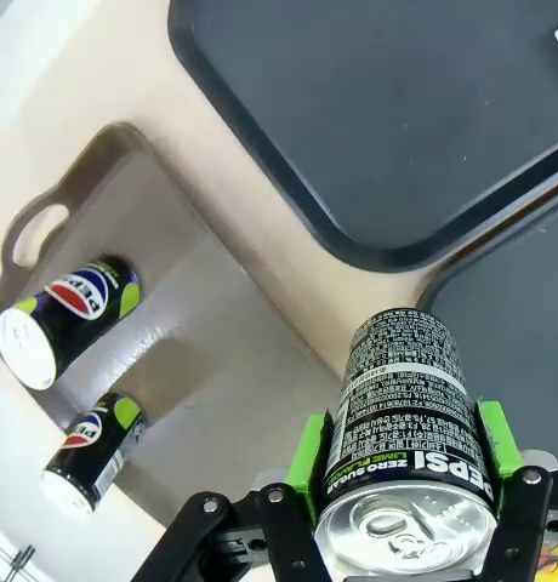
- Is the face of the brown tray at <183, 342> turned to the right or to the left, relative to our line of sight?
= Left.
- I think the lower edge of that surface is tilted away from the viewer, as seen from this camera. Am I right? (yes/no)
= Yes.
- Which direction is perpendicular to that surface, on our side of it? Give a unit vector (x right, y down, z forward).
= [-0.23, 0.36, -0.90]
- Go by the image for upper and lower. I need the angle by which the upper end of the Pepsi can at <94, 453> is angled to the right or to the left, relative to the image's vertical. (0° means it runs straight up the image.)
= 33 degrees right.
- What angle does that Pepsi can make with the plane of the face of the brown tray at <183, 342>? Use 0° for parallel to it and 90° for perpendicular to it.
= 86 degrees.
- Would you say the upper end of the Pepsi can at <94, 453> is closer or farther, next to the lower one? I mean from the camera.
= Farther.
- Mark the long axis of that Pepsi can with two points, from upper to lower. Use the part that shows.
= <131, 398> and <60, 508>
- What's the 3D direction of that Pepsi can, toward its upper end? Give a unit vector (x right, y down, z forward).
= [0.23, -0.43, 0.87]
